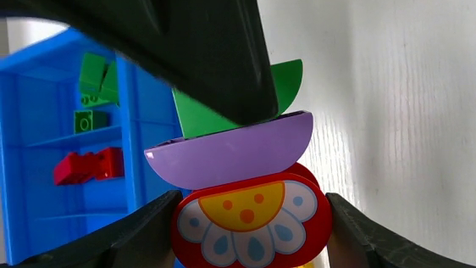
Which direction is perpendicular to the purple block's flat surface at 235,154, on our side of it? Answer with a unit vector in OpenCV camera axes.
x=-0.08, y=0.15, z=-0.99

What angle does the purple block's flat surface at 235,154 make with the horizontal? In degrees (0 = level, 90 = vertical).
27 degrees

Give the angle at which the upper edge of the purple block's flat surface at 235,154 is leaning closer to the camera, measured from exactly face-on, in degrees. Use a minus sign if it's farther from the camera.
12

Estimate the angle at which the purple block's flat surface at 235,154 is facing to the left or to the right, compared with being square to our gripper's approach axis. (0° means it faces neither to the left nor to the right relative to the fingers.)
0 degrees

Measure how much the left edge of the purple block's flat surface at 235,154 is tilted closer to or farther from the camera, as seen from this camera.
farther by 5 degrees

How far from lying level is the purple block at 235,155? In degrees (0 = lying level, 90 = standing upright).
21 degrees

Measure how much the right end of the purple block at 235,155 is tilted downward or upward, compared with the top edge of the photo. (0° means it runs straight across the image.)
up by 13 degrees

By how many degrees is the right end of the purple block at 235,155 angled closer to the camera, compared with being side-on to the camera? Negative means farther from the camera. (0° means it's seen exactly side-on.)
9

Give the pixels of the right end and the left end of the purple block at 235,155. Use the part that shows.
317,136 and 151,175

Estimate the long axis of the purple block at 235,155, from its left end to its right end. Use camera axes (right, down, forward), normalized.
x=0.96, y=-0.24, z=-0.12

